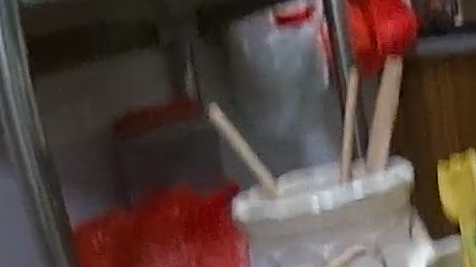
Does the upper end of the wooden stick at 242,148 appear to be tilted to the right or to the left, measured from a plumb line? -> To the left
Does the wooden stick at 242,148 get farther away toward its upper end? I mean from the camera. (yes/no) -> Yes
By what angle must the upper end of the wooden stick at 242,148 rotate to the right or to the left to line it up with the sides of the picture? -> Turn it to the right by 38 degrees
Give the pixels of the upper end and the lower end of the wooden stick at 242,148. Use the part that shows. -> 207,105 and 276,192
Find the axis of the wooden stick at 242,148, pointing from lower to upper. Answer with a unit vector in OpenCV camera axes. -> x=-0.60, y=-0.77, z=0.20
